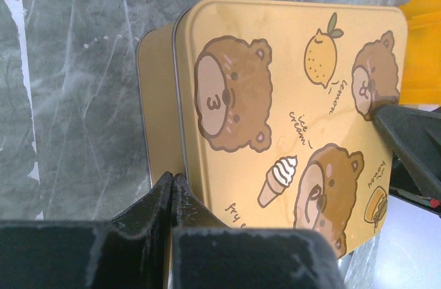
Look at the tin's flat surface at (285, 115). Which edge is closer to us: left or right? Left.
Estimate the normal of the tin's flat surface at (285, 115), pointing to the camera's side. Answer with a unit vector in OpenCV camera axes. [0.58, 0.14, -0.80]
